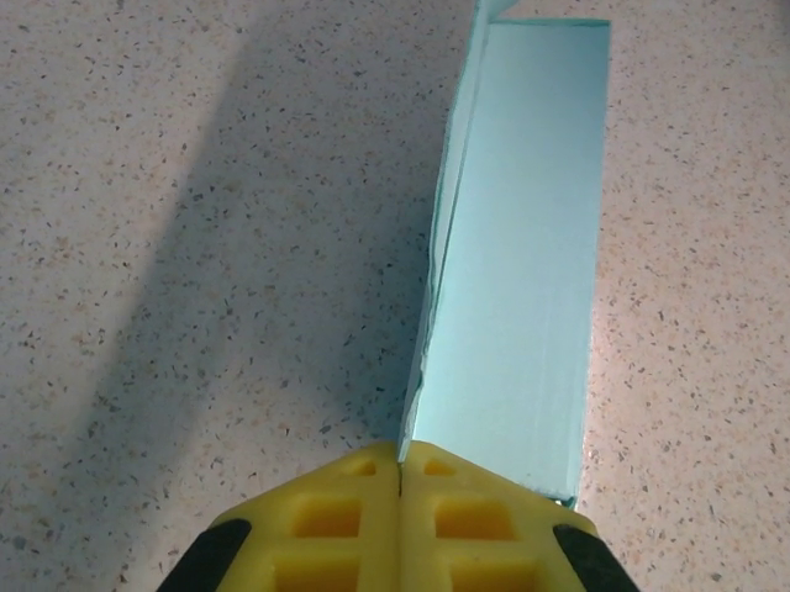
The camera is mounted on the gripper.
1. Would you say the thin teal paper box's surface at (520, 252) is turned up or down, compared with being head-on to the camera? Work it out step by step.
Normal (right, down, forward): x=-0.01, y=-0.32, z=-0.95
Result: up
